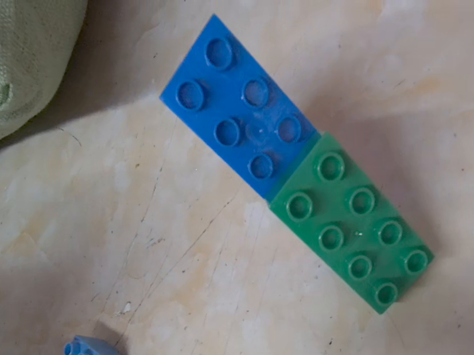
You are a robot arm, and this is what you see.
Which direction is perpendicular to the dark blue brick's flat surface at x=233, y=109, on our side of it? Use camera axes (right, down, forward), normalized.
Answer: (0.00, 0.03, -1.00)
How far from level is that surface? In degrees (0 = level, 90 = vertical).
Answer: 47°.
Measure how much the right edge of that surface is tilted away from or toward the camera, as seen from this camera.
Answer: 0°.
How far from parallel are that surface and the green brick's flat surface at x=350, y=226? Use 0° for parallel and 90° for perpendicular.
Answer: 4°.
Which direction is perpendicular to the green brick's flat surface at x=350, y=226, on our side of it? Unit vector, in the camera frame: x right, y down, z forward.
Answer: (0.03, 0.09, -1.00)
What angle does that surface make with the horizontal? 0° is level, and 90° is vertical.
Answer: 51°.
